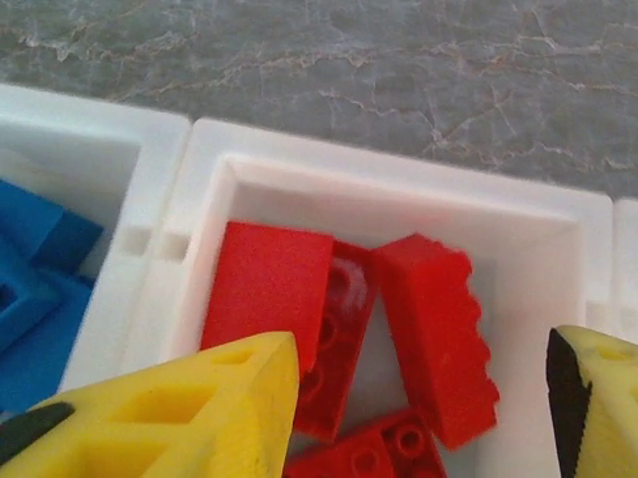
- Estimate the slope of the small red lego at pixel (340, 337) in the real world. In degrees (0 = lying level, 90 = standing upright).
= 5 degrees
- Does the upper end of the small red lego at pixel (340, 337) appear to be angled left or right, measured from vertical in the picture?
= right
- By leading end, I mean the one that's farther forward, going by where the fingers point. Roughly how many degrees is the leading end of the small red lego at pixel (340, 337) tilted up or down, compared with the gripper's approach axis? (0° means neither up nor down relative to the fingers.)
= 50 degrees up
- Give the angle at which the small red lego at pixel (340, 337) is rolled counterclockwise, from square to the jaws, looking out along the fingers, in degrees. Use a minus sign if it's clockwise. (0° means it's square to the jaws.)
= -12
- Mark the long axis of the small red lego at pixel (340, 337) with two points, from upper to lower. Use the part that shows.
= (357, 245) and (322, 441)
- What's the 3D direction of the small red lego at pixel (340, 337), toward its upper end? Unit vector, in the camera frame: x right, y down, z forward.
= [0.18, -0.98, 0.08]
